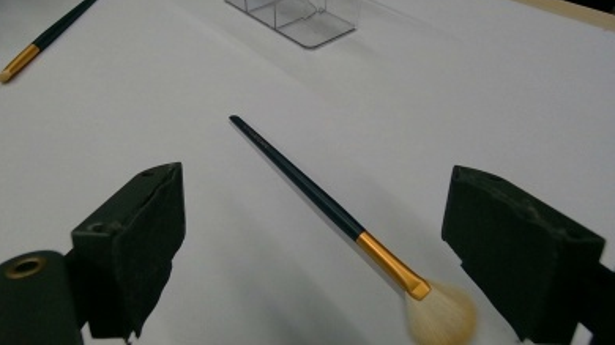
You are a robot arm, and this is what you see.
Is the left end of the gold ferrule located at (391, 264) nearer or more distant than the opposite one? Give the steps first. Ends: left (359, 236); right (425, 296)
Axis, right to left (right, down, forward): [-0.65, -0.57, 0.50]
Result: More distant.
